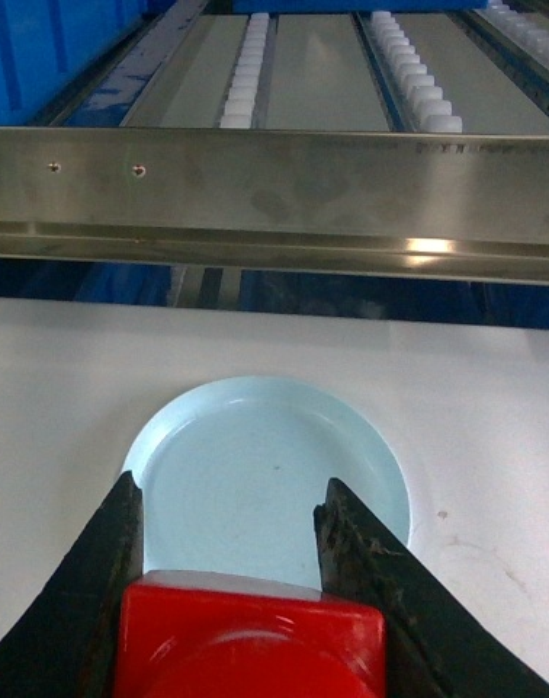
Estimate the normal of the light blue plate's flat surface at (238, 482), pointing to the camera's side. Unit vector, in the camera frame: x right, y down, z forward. [0.08, -0.67, -0.74]
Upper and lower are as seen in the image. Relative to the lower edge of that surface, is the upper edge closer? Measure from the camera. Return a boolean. false
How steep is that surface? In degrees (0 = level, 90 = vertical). 0°
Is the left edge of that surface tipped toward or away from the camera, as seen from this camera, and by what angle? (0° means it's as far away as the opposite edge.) toward the camera by 3°
